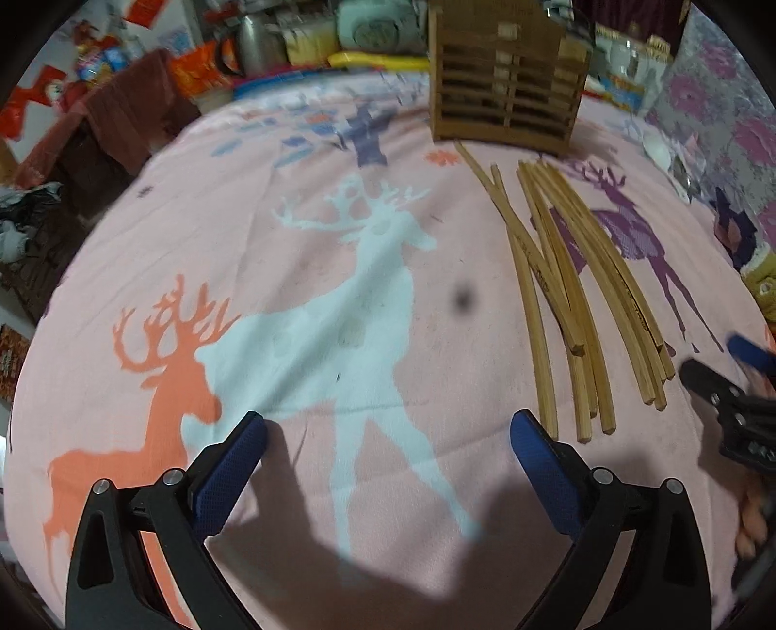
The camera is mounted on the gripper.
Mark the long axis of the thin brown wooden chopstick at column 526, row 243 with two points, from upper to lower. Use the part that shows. column 455, row 141 and column 580, row 355
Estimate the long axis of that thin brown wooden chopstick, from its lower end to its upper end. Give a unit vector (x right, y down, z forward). [-0.12, -0.82, 0.56]
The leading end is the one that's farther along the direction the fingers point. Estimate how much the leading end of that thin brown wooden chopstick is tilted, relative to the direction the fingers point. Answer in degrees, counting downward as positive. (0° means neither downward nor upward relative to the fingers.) -43
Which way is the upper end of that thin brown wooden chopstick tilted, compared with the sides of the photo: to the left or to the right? left
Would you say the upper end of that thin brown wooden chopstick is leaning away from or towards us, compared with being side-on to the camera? away
